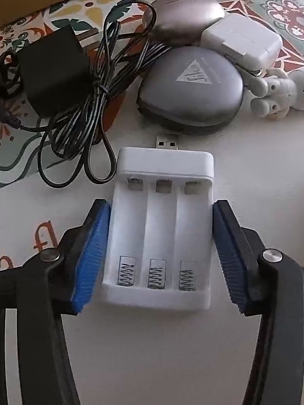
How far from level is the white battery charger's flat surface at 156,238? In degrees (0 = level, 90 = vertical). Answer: 1 degree
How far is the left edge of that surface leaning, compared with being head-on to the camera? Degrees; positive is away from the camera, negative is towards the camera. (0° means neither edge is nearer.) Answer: 0
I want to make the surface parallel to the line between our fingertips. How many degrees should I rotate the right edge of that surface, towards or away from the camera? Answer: 0 degrees
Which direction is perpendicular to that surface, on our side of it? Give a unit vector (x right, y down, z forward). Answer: (-0.02, -0.24, -0.97)
